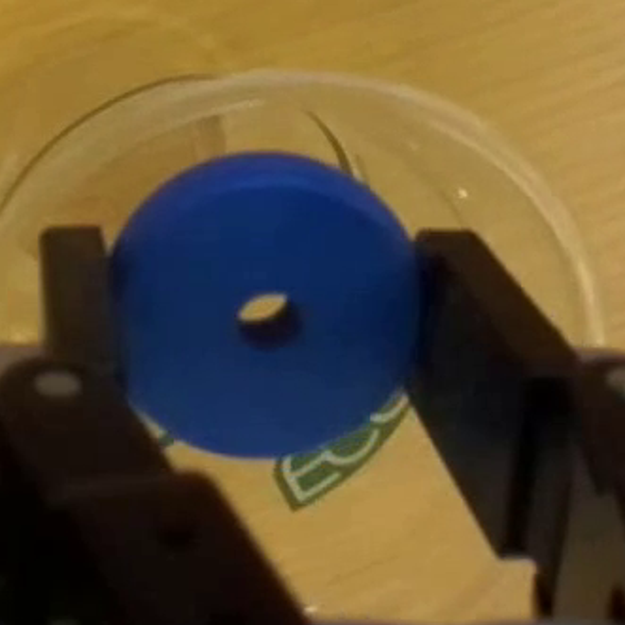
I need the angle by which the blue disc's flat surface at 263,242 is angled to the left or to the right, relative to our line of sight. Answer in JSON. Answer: {"direction": "right", "degrees": 5}
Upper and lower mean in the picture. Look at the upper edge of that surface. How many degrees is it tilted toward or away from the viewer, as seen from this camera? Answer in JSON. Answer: {"direction": "toward", "degrees": 17}
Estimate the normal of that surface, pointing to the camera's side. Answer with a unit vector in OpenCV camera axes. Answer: (0.11, 0.34, -0.93)
